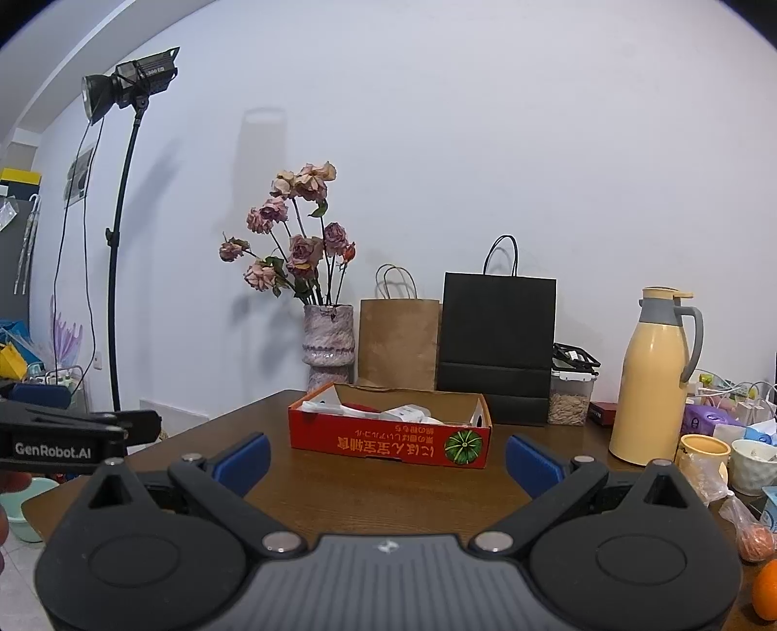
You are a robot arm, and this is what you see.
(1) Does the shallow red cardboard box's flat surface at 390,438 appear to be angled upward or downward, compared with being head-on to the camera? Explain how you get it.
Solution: Normal (right, down, forward): [-0.18, 0.07, -0.98]
Result: down
